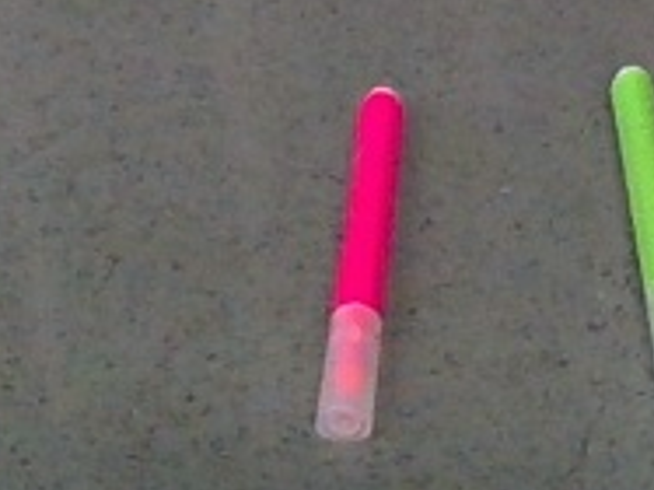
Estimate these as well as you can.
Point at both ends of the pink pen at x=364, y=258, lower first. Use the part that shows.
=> x=343, y=441 and x=384, y=88
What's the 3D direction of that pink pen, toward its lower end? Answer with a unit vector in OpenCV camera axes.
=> x=-0.11, y=0.73, z=-0.67
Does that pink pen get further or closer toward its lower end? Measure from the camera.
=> closer
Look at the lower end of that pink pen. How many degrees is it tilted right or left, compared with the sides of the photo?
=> left by 7 degrees
